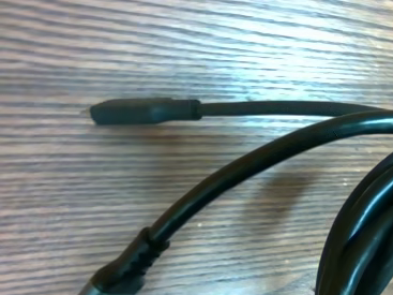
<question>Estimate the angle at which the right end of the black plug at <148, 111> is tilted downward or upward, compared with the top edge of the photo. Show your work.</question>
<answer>Ends: right <200, 108>; left <90, 114>
Result: up by 3 degrees</answer>
